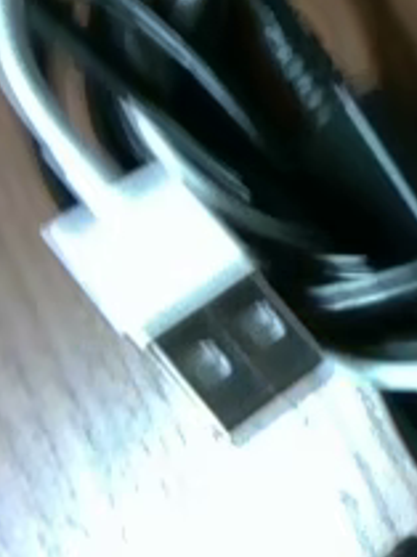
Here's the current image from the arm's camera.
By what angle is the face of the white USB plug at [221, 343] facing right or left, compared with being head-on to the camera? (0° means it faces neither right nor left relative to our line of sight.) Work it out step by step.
Normal (right, down, forward): x=-0.14, y=-0.02, z=-0.99
Result: 7° left
